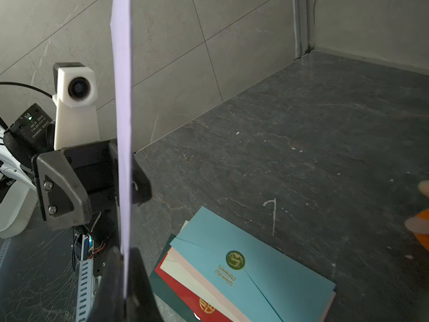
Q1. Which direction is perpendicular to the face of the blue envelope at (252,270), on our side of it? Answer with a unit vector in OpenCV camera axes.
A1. x=-0.26, y=-0.64, z=-0.72

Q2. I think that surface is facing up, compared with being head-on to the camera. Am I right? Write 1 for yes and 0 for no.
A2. 1

